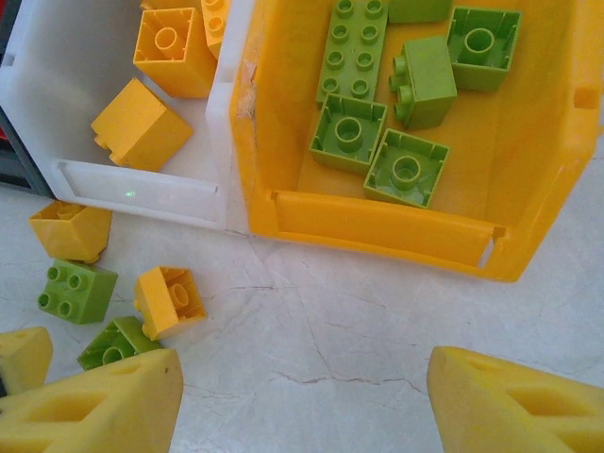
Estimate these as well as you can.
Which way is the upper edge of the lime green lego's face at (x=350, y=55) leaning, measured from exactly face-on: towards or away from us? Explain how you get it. Normal (right, down, forward): (-0.19, -0.15, -0.97)
Result: away
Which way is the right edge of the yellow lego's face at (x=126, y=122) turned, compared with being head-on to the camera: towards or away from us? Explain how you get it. Normal (right, down, forward): (-0.20, -0.13, -0.97)
Result: towards
